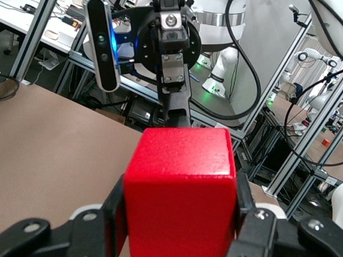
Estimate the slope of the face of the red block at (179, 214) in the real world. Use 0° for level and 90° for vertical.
90 degrees
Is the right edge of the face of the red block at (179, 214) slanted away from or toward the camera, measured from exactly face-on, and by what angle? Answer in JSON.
{"direction": "toward", "degrees": 7}
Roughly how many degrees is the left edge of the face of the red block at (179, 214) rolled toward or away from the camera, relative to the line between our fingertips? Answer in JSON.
{"direction": "away", "degrees": 2}
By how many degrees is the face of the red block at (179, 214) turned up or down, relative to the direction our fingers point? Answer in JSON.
{"direction": "down", "degrees": 8}
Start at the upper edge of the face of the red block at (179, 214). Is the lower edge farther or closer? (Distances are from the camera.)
farther
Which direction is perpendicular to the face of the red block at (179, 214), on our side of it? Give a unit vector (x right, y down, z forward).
x=-0.12, y=0.39, z=-0.91
